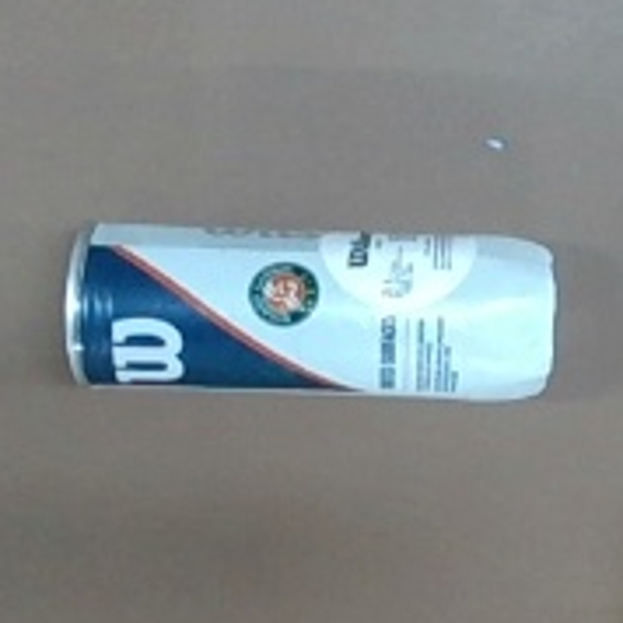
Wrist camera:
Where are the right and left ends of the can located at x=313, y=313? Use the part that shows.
x=554, y=320 and x=67, y=306
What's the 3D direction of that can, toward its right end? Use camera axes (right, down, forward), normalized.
x=1.00, y=0.03, z=-0.06
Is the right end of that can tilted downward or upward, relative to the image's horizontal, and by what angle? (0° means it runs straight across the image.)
2° downward
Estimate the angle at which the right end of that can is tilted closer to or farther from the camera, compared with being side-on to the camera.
3° closer to the camera
